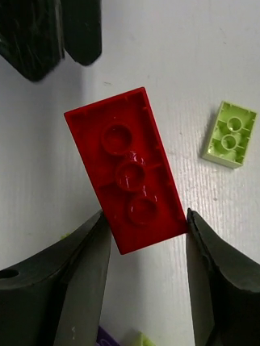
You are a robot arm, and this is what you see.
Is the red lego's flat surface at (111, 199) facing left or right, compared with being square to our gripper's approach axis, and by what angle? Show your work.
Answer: Normal (right, down, forward): x=0.00, y=0.22, z=-0.97
Fingers: x=0.07, y=-0.76, z=0.65
Result: 7° right.
